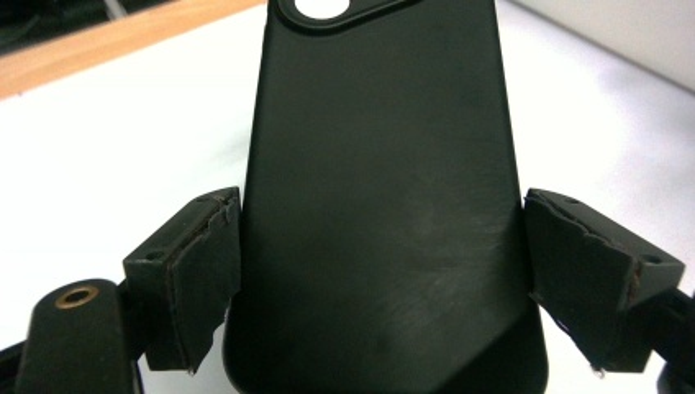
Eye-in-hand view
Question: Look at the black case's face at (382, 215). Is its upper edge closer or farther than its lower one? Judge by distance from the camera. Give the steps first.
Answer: Normal (right, down, forward): (0.02, -0.28, -0.96)
Result: Farther.

